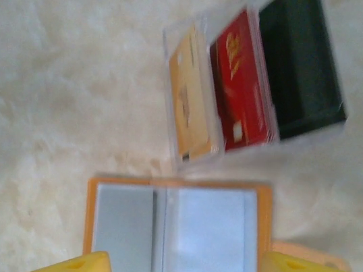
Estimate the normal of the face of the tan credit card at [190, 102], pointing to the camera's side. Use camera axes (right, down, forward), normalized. (-0.91, 0.00, -0.41)
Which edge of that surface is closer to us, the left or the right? right
